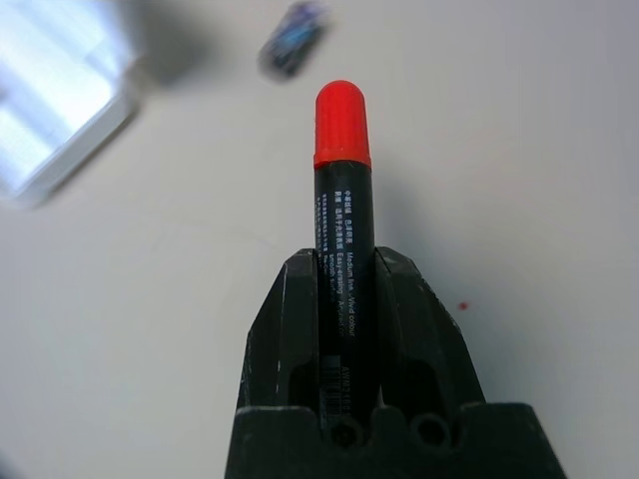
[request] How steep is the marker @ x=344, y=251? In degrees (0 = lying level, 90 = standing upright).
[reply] 5 degrees
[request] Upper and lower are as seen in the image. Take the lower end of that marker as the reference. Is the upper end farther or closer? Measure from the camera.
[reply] Farther
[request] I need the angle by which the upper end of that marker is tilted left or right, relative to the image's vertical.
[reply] Left by 1 degree
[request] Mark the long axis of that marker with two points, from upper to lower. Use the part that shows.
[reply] x=340, y=81 and x=348, y=426
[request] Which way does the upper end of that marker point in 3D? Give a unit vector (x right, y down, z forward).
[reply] [-0.01, -0.97, 0.26]
